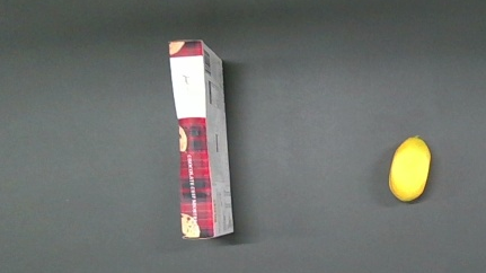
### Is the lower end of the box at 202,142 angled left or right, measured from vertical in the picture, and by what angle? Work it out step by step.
Ends: lower 211,237; upper 193,39
Result: Right by 5 degrees.

